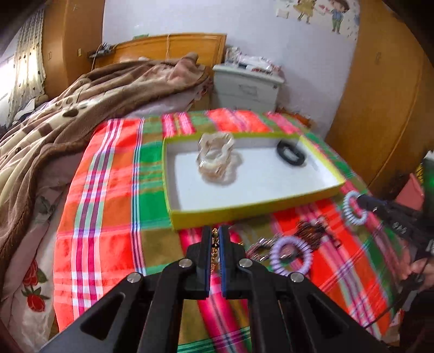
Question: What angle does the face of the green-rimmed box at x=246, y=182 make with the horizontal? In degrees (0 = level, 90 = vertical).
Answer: 1°.

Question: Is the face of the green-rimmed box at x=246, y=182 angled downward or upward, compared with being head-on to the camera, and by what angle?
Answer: Upward by 46°.

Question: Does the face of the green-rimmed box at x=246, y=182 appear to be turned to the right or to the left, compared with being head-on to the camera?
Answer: To the right.

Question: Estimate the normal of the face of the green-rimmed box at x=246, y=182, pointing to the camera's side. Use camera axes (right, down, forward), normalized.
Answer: [0.11, -0.73, -0.67]

